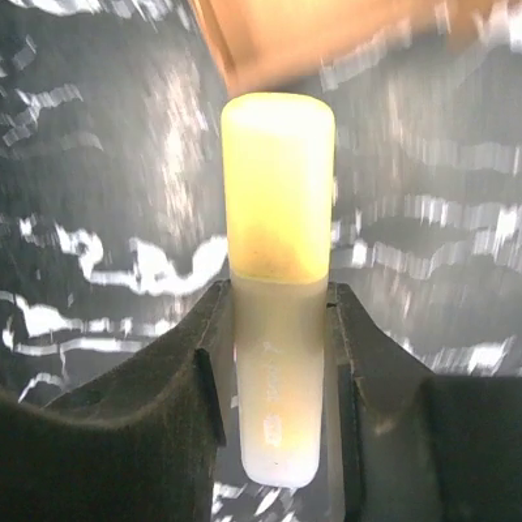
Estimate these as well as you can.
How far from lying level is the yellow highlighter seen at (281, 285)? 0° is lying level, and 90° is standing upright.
19 degrees
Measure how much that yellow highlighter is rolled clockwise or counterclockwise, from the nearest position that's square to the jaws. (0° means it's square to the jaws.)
CW by 1 degree
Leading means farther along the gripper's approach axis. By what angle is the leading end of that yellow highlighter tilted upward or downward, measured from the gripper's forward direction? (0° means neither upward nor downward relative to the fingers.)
up by 69 degrees
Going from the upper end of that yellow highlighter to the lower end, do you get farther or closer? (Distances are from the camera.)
farther
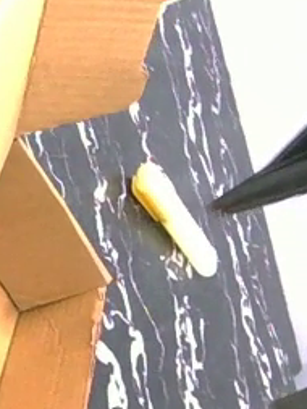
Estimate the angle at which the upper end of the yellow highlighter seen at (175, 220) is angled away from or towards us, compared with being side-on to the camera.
towards by 48 degrees
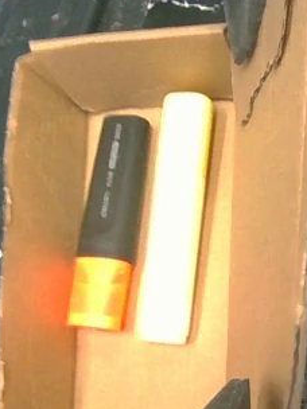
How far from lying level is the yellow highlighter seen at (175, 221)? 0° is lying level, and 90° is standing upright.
7 degrees
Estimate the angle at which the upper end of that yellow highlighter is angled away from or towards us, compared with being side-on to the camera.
away by 12 degrees
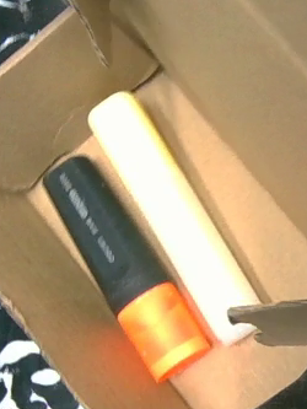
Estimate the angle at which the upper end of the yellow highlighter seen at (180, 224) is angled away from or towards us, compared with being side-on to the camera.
away by 20 degrees
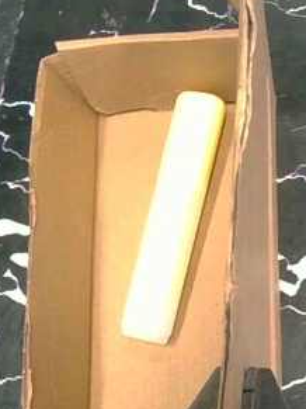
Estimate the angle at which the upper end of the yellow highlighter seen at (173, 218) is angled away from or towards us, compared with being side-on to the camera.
away by 11 degrees
